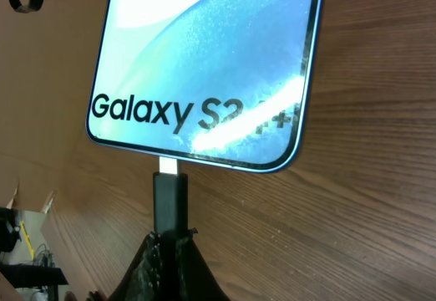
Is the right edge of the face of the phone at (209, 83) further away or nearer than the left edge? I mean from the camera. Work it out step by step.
Normal (right, down, forward): [-0.30, -0.09, -0.95]
Result: nearer
